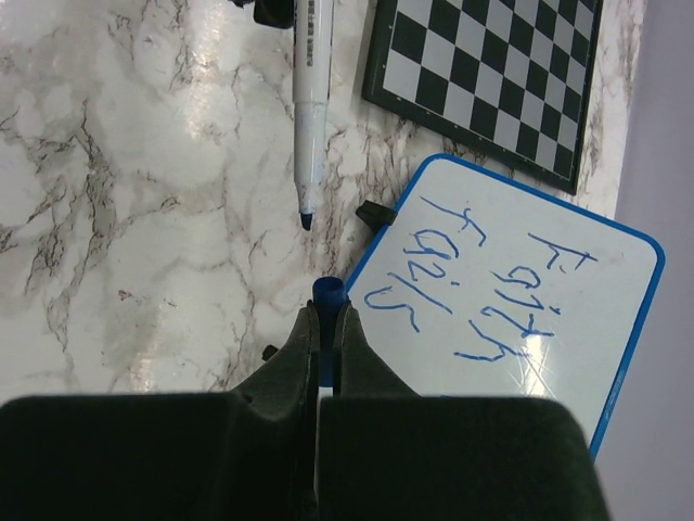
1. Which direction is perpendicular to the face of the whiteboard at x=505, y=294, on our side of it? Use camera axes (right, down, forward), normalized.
(-0.09, -0.41, -0.91)
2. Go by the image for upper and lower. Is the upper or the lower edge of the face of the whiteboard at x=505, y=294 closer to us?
the lower edge
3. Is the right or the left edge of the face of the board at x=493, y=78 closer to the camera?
the left edge
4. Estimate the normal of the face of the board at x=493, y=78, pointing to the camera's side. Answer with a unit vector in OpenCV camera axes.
(0.52, 0.04, -0.85)
